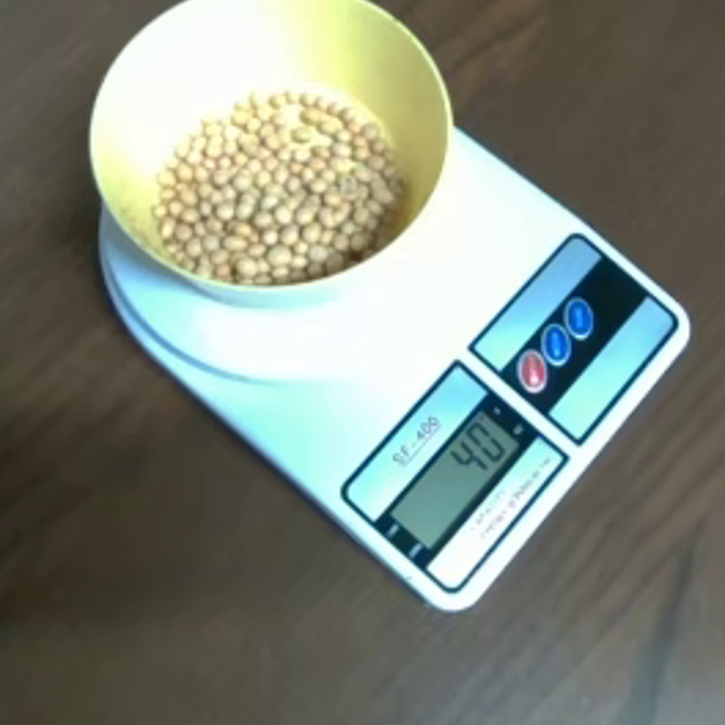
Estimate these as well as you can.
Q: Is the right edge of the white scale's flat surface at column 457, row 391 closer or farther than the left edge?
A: Farther.
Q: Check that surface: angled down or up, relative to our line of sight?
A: Up.
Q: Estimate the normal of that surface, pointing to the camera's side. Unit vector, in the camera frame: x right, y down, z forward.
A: [0.08, -0.29, -0.95]
